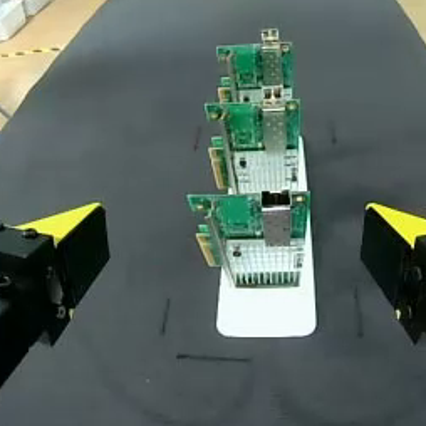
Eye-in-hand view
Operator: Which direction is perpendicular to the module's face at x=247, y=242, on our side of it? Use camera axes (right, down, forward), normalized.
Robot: (-0.08, 0.82, -0.57)
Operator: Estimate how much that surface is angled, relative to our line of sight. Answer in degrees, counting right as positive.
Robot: -1
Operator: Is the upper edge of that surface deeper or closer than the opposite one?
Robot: closer
